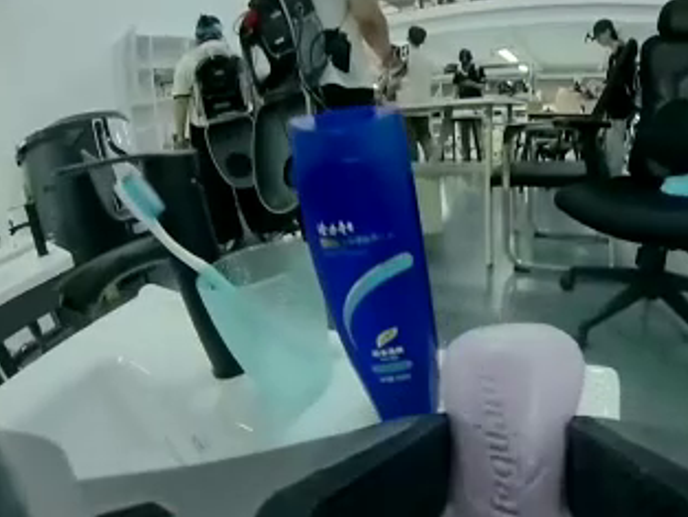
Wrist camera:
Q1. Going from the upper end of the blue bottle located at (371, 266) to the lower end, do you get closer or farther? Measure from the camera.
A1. Farther.

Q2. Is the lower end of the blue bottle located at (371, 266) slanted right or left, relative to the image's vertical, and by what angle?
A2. 12 deg right.

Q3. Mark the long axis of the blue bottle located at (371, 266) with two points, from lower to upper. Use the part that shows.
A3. (411, 418) and (344, 109)

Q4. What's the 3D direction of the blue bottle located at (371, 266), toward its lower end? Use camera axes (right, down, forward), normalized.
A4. [0.22, 0.91, 0.35]

